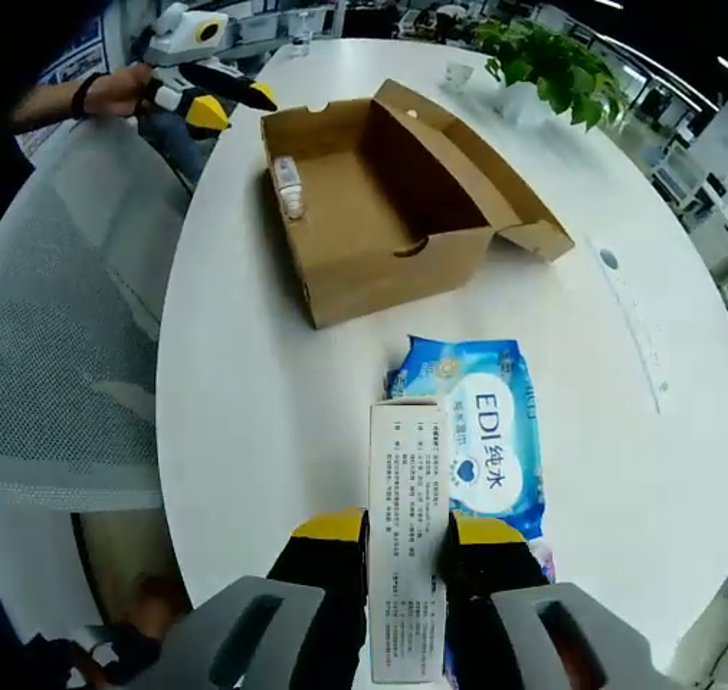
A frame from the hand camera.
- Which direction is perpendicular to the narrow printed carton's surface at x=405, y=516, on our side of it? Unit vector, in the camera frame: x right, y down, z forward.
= x=-0.07, y=-0.43, z=-0.90
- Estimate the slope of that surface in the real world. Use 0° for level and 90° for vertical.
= 7°
